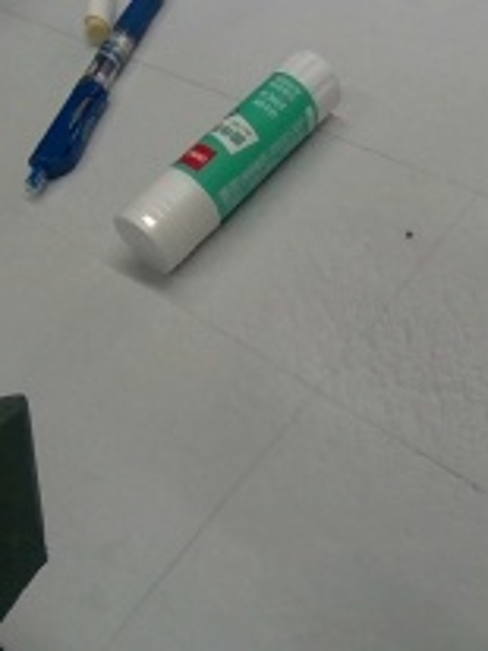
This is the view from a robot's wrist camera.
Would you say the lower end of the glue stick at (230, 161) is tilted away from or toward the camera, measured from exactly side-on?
Toward.

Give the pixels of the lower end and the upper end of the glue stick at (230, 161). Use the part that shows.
(139, 252) and (325, 65)

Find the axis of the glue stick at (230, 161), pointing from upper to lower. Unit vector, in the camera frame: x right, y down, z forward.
(-0.63, 0.72, -0.28)

